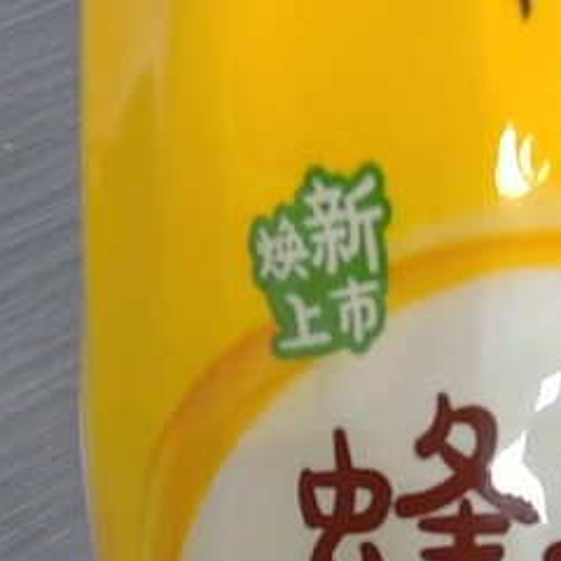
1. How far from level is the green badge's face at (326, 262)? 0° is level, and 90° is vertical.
32 degrees
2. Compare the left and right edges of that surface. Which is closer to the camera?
right
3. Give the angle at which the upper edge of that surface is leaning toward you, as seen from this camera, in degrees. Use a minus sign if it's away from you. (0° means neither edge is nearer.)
-2
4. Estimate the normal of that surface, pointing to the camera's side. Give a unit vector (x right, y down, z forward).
(-0.30, -0.02, -0.95)
